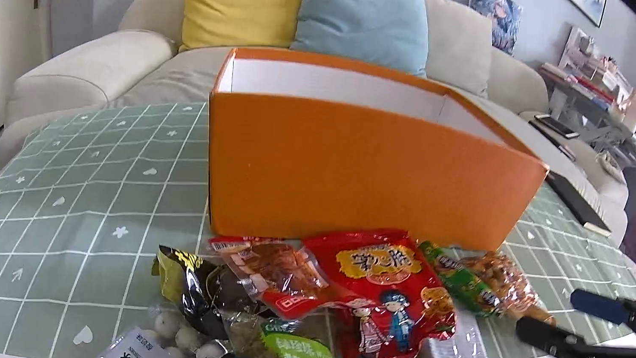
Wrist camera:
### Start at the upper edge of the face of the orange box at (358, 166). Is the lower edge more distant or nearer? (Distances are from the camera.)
More distant.

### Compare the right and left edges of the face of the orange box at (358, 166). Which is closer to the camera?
The left edge.

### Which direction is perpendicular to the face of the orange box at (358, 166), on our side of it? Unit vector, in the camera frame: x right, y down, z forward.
x=0.15, y=0.55, z=-0.82

